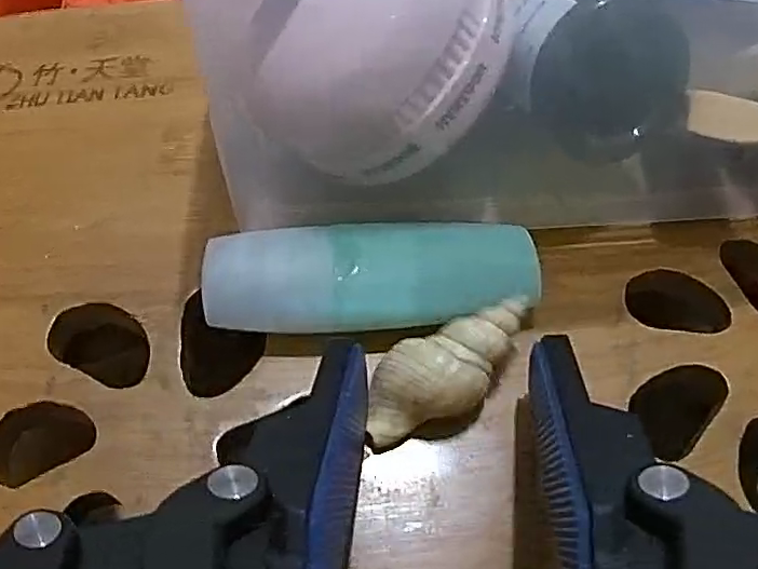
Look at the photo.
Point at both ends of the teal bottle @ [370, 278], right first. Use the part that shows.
[540, 261] and [200, 291]
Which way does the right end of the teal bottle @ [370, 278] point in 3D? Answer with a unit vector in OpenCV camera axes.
(0.99, -0.09, 0.08)
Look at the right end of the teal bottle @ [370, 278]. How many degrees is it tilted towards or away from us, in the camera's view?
4° away from us
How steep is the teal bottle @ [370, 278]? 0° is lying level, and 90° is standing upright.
0°
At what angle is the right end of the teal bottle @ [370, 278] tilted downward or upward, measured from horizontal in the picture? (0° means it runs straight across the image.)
5° upward
